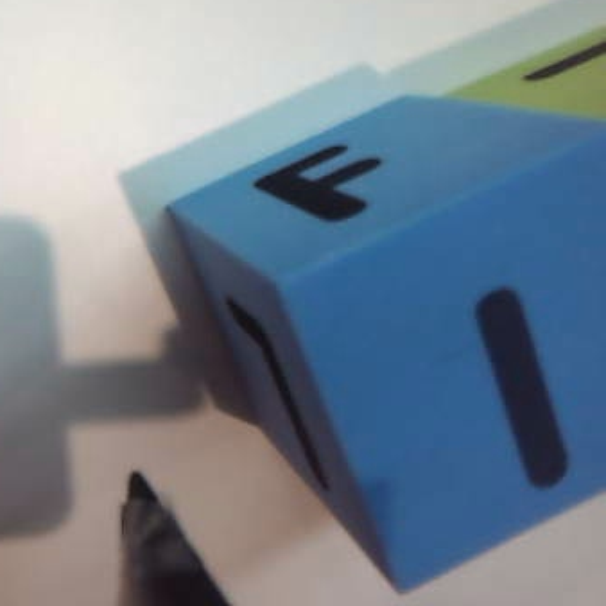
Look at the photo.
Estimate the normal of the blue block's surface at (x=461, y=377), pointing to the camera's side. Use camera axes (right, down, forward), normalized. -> (0.41, 0.30, -0.86)
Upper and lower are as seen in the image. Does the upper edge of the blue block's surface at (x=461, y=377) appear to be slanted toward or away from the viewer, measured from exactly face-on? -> toward
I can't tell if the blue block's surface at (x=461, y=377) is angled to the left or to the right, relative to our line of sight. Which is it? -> right
